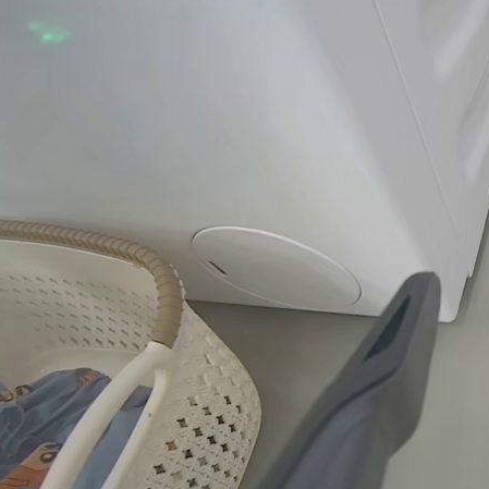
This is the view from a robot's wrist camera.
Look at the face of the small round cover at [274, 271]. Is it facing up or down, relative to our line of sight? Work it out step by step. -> Normal (right, down, forward): [-0.38, 0.83, -0.41]
Result: Down.
